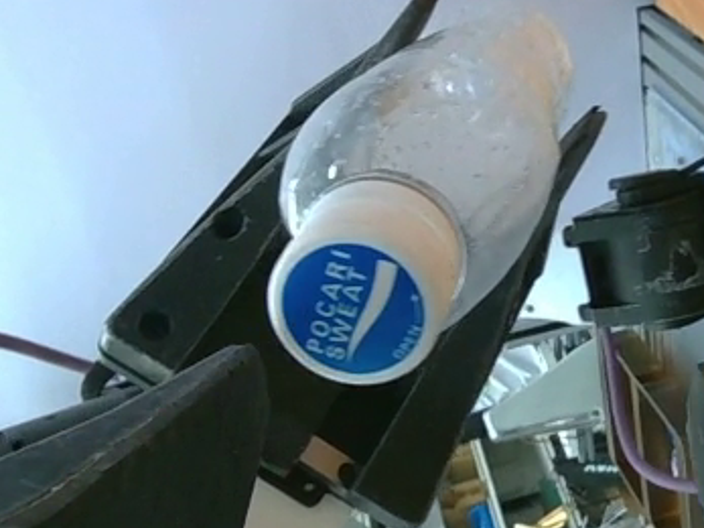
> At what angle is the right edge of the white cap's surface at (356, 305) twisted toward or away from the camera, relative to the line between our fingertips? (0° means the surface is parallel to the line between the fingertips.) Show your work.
Normal (right, down, forward): [-0.22, 0.38, -0.90]
Line between the fingertips: [0.98, -0.01, -0.19]
Result: 3 degrees toward.
